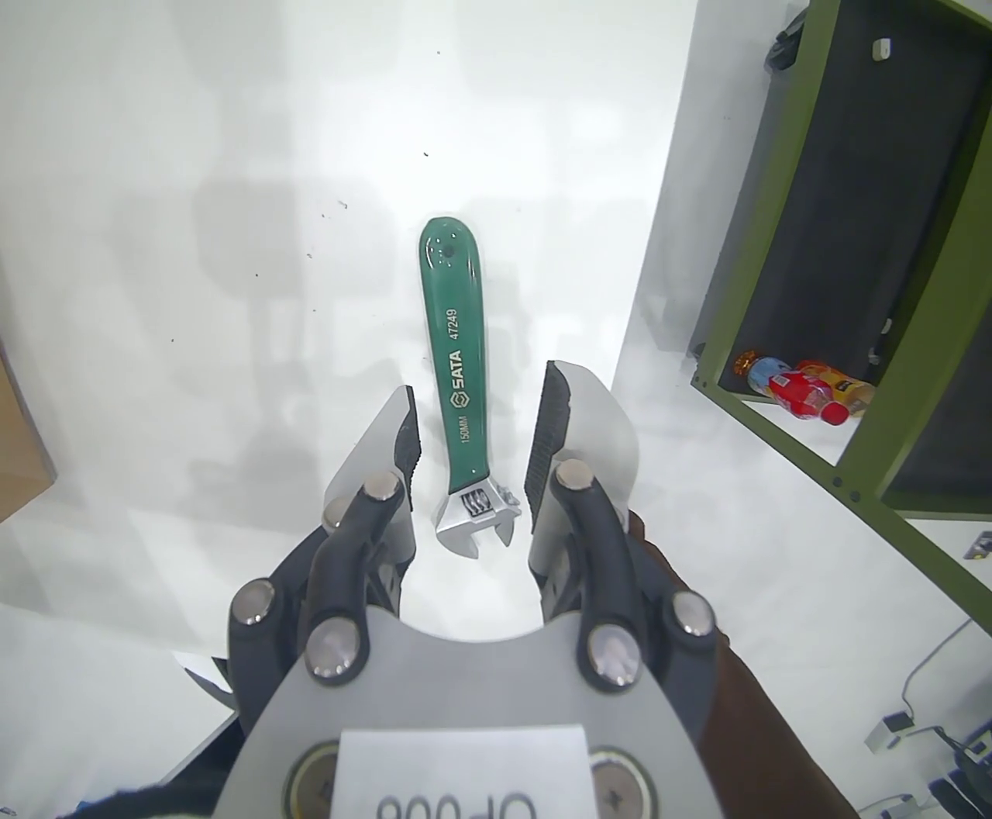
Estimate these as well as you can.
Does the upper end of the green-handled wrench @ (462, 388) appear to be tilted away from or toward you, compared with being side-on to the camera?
Toward me.
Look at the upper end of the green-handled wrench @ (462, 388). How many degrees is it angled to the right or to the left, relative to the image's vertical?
To the left by 6 deg.
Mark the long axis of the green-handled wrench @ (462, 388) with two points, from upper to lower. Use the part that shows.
(444, 217) and (479, 557)
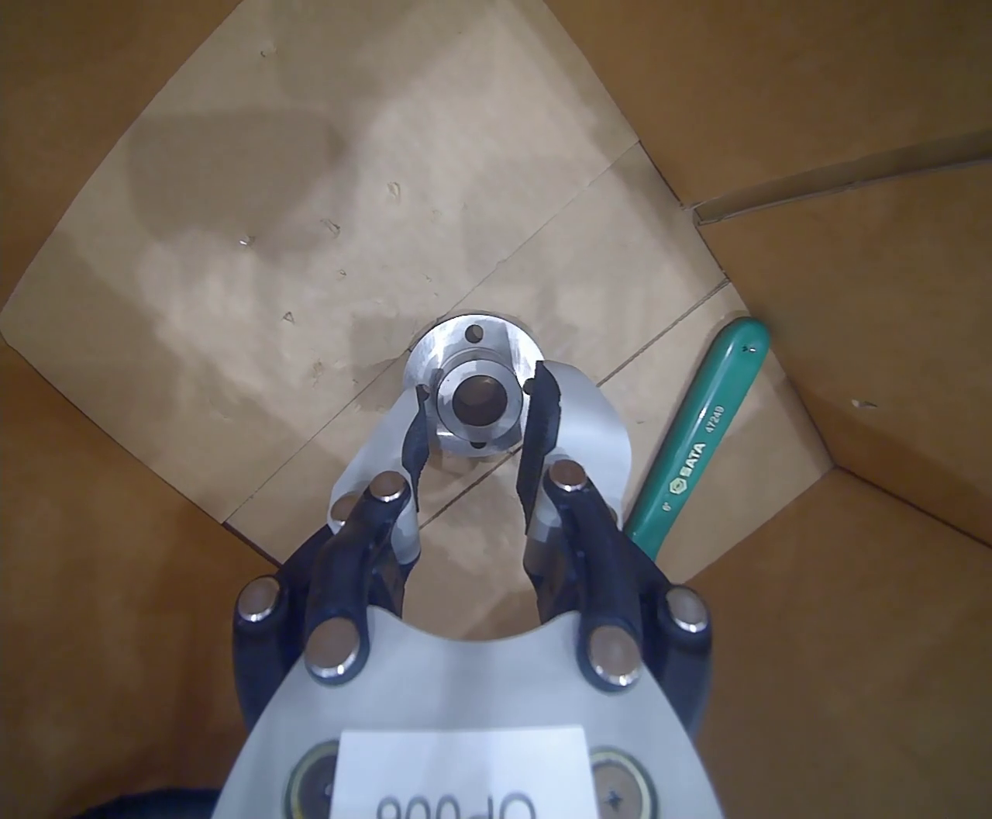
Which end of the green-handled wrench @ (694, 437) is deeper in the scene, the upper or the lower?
The lower end.
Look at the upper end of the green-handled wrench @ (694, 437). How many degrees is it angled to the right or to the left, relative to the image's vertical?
To the right by 28 deg.
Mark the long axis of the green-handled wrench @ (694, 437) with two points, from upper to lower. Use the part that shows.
(754, 318) and (635, 547)
